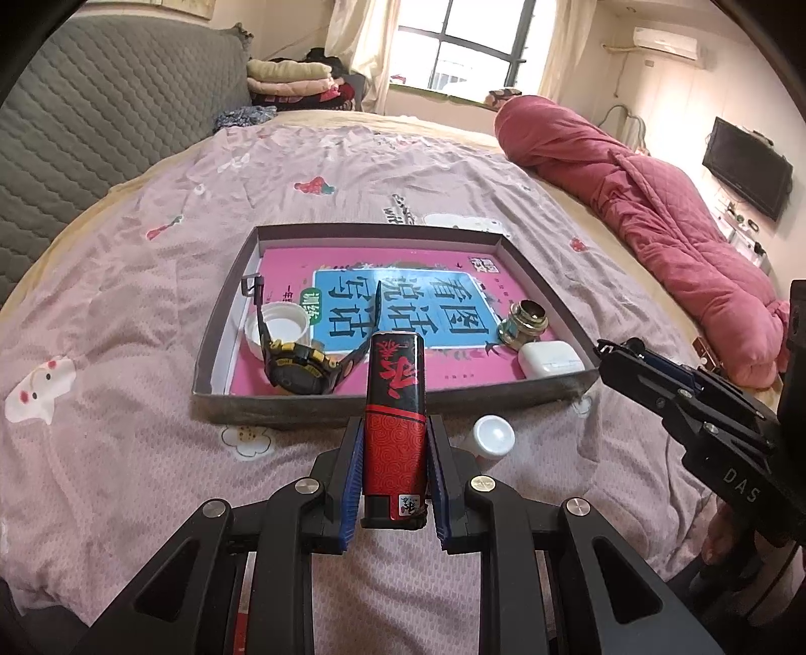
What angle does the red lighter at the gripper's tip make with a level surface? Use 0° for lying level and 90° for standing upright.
12 degrees
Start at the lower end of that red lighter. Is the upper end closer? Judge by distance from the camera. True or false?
false
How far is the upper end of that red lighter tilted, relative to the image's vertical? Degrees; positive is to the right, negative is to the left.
1
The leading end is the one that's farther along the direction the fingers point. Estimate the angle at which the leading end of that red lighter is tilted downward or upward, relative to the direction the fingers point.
45 degrees up
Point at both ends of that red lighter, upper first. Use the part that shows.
x=397, y=331 and x=395, y=529
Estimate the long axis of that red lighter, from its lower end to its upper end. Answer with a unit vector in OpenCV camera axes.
x=0.00, y=-0.84, z=0.55
